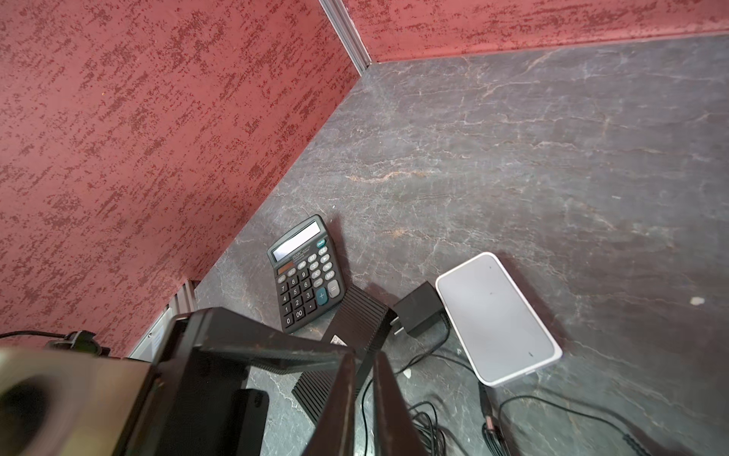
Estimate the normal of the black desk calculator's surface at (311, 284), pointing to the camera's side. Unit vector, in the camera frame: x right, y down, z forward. (-0.46, -0.38, -0.80)
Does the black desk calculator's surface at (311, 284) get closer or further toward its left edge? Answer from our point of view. further
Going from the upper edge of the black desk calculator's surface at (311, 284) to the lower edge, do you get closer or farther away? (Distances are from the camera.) closer
